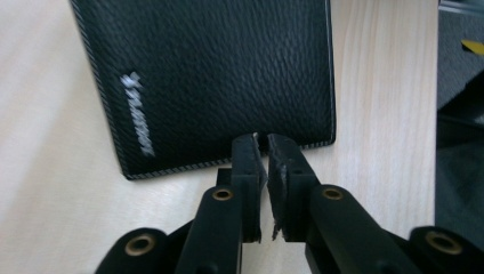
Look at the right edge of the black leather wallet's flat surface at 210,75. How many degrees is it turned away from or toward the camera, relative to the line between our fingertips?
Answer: 5 degrees away from the camera
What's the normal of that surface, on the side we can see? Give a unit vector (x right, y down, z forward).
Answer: [0.09, 0.14, -0.99]
